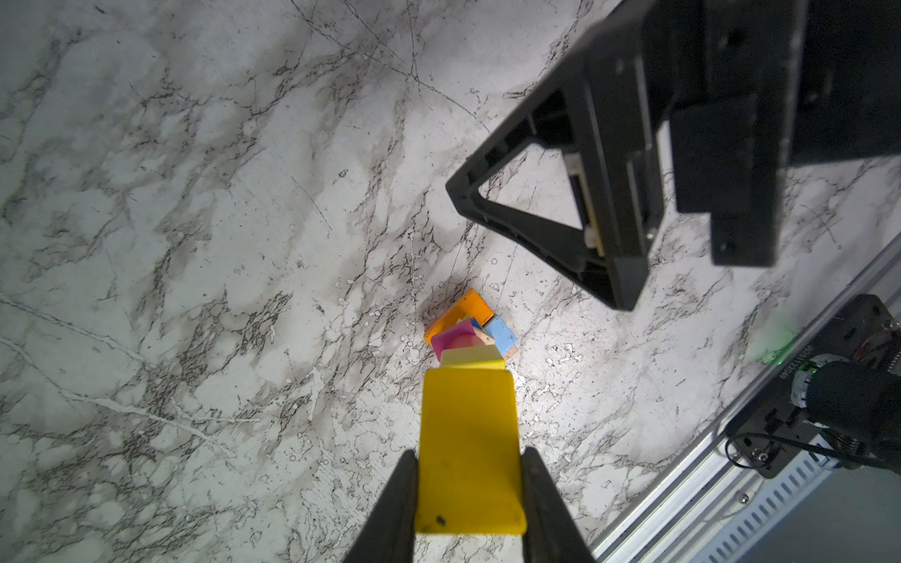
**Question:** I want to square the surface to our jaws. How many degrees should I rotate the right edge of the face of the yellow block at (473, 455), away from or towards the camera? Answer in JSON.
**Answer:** {"turn": "away", "degrees": 2}

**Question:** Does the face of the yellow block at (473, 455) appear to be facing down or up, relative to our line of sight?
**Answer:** Up

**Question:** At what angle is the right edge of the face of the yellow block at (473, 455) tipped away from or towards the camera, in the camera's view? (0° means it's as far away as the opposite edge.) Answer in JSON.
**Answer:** {"direction": "none", "degrees": 0}

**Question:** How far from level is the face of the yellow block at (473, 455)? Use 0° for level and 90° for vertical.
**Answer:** 42°

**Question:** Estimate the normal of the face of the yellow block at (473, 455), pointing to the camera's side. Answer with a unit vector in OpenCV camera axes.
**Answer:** (-0.05, -0.61, -0.79)

